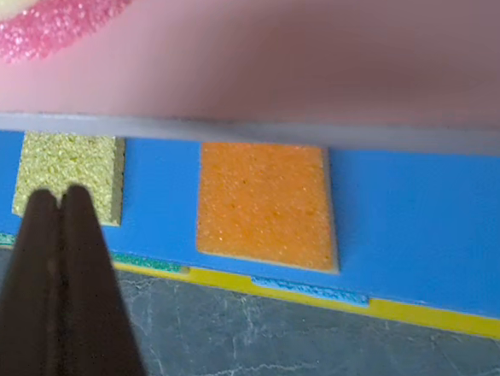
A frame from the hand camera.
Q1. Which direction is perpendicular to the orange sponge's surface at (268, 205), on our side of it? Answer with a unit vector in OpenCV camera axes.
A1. [-0.28, -0.17, -0.94]

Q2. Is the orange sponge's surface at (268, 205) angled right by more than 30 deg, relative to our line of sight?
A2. No

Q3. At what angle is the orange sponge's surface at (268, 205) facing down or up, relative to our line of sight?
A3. 9 deg up

